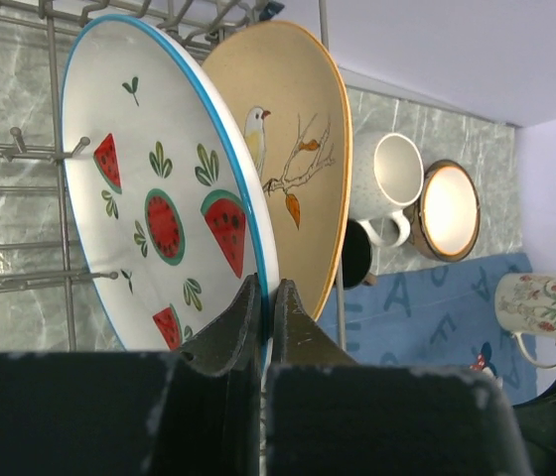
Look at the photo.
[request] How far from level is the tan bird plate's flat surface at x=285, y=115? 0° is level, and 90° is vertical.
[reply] 79°.
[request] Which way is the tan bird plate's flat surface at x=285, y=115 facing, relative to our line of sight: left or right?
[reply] Left.
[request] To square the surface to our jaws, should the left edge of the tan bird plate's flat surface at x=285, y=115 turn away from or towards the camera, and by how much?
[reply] Turn it towards the camera by 45°.
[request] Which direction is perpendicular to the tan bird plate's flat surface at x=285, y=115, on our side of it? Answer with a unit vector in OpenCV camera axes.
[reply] x=-0.74, y=-0.02, z=-0.67
